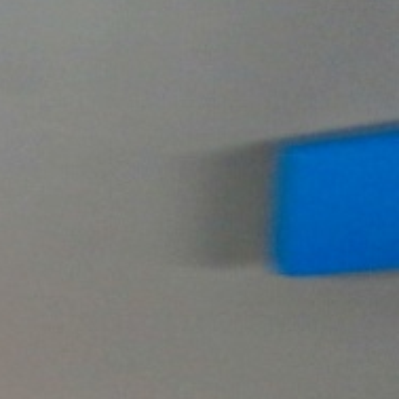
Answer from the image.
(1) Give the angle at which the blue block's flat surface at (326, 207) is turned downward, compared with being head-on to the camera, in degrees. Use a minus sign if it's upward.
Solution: 6
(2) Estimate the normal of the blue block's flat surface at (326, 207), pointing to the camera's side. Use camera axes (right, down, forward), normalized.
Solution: [0.04, 0.09, -1.00]
